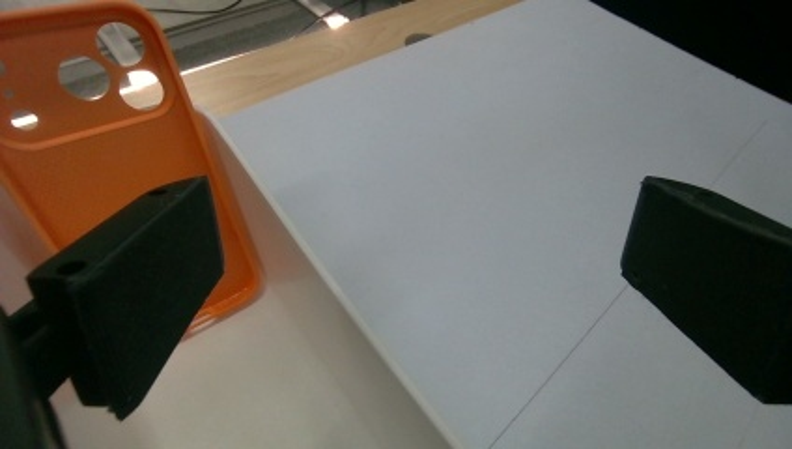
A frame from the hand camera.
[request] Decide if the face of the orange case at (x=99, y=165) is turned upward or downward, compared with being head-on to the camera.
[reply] downward
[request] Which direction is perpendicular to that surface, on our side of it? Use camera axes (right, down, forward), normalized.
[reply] (0.53, 0.29, -0.80)
